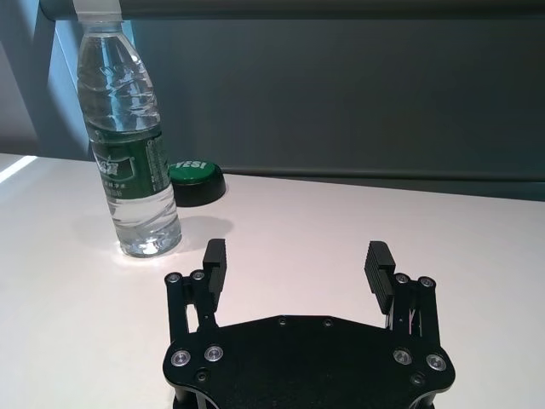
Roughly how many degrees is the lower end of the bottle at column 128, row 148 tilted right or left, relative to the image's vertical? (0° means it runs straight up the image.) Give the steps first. Ends: lower column 156, row 254; upper column 95, row 23
Result: 15 degrees right
